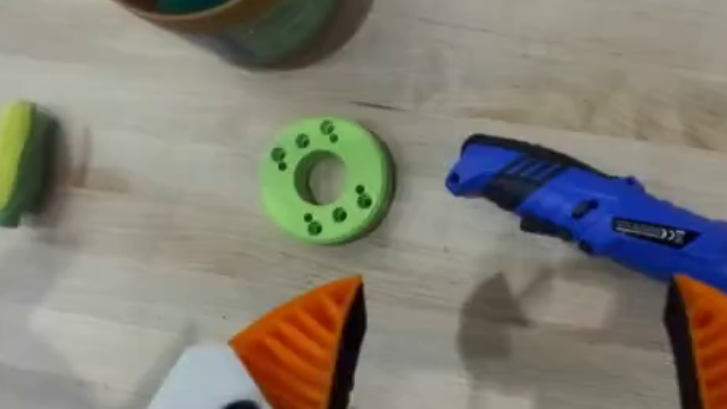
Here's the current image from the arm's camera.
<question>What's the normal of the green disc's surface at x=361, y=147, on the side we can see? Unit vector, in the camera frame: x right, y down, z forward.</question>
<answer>[-0.32, -0.15, -0.94]</answer>
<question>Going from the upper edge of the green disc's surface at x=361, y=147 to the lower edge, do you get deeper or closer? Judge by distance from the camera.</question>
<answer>closer</answer>
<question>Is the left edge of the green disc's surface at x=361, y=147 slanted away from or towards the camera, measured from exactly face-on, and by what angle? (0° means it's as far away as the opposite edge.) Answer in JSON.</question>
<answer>{"direction": "away", "degrees": 19}</answer>
